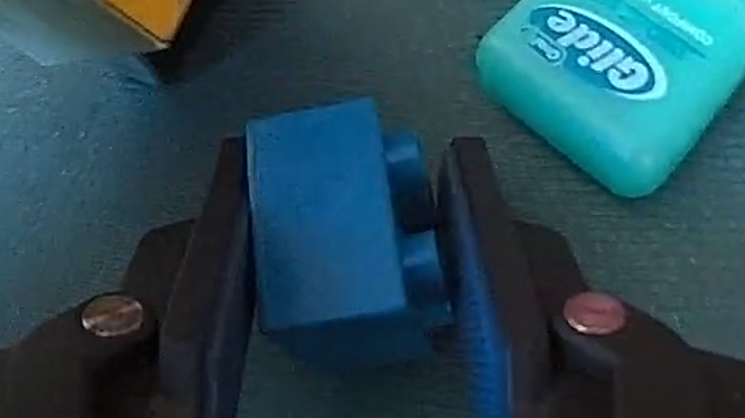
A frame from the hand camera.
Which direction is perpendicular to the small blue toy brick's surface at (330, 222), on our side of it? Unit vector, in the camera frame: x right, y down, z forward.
x=-0.09, y=-0.41, z=-0.91
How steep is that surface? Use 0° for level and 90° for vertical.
7 degrees.
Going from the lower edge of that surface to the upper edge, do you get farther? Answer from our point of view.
Yep.
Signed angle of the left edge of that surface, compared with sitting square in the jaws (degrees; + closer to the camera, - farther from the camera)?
-7
